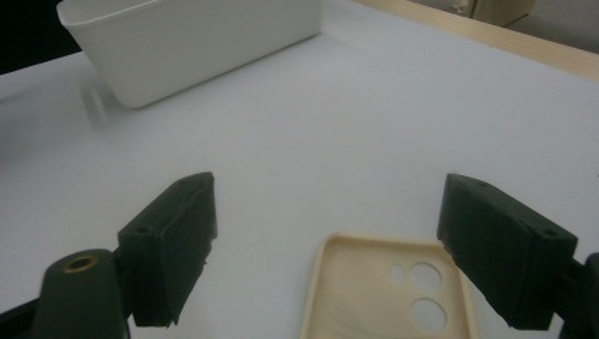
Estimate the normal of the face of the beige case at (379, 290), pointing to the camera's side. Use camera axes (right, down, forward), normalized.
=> x=-0.12, y=-0.67, z=-0.73
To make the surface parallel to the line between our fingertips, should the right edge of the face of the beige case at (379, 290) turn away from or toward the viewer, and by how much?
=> Turn it away from the viewer by 8°
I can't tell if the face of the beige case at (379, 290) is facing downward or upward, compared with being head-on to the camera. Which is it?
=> Up
